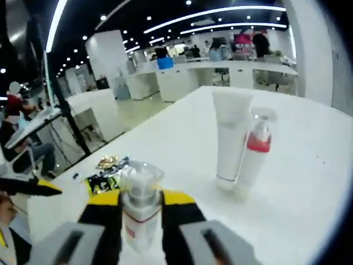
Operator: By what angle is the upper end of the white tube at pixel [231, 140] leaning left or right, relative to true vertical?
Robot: Left by 1 deg.
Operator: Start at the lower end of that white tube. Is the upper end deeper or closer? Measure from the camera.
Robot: Closer.
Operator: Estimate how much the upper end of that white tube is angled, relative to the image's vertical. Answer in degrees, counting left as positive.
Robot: -5
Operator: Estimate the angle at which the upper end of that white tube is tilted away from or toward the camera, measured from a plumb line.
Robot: Away by 5 deg.
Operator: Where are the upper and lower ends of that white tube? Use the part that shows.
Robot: [231, 91] and [223, 189]
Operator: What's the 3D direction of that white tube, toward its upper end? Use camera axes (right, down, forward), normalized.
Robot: (-0.12, -0.89, -0.44)
